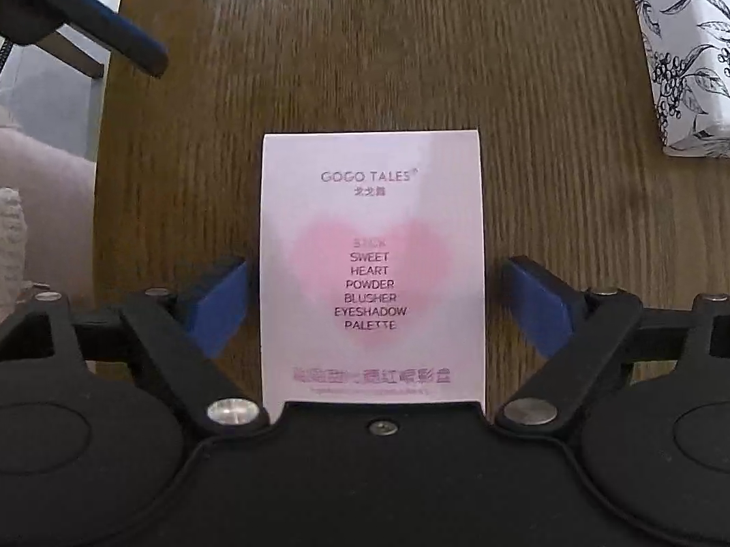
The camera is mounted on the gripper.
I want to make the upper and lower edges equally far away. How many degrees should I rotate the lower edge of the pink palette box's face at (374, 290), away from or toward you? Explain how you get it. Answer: Normal (right, down, forward): (-0.04, 0.00, -1.00)
Result: Turn it toward me by 2 degrees
